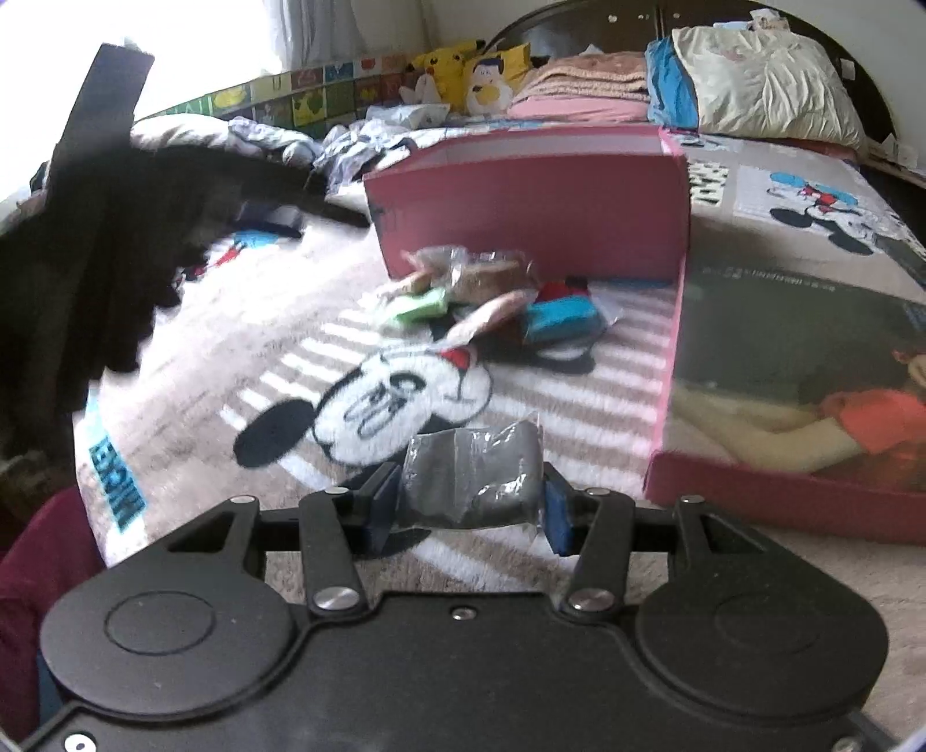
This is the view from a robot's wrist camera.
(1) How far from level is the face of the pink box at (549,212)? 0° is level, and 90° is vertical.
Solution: 89 degrees.
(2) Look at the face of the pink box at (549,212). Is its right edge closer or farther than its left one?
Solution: Closer.
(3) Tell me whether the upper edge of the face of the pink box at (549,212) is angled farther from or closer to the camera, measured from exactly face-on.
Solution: Closer to the camera.
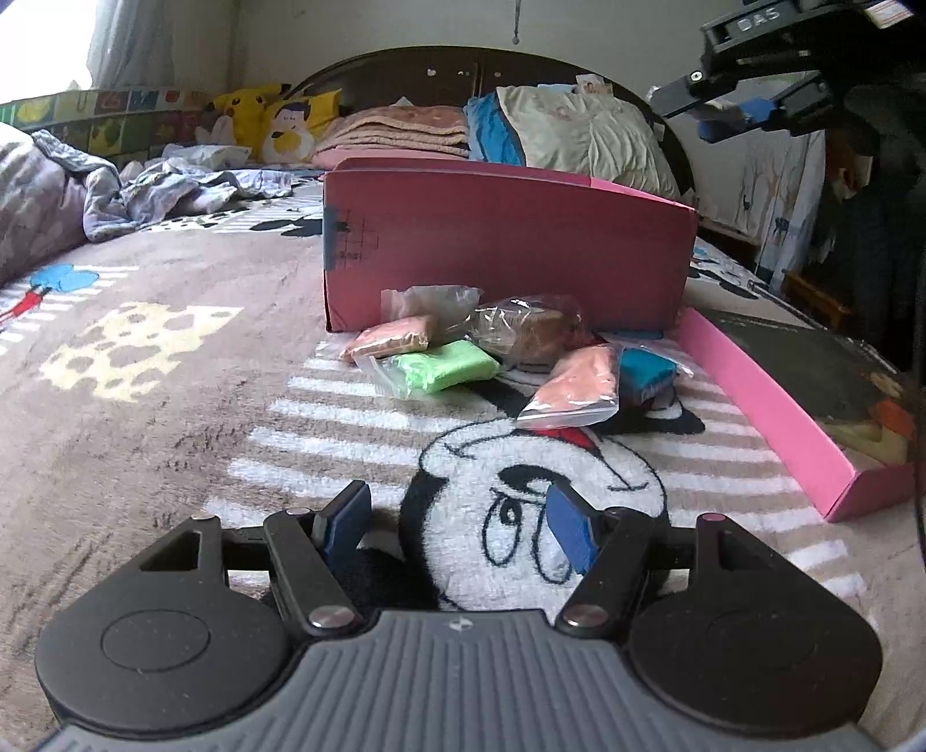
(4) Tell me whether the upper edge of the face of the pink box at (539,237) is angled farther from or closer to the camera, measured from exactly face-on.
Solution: Closer to the camera.
